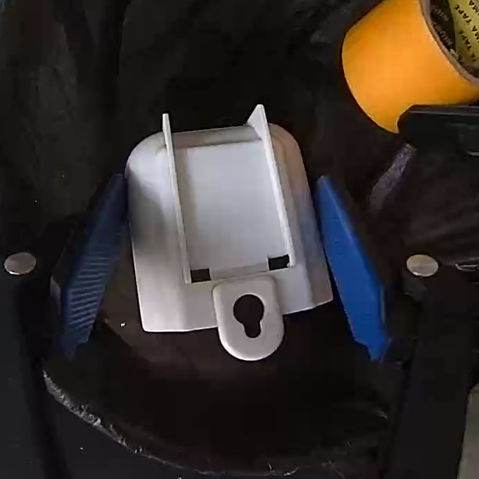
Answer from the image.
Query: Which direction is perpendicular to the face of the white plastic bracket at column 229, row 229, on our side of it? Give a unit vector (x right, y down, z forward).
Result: x=0.14, y=-0.15, z=-0.98
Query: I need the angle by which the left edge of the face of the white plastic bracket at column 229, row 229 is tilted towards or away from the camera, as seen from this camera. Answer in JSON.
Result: {"direction": "towards", "degrees": 7}
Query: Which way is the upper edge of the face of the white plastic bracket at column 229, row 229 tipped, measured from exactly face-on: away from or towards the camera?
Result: Away.
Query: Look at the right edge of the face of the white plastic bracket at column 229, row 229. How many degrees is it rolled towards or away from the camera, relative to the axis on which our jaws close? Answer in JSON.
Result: {"direction": "away", "degrees": 5}
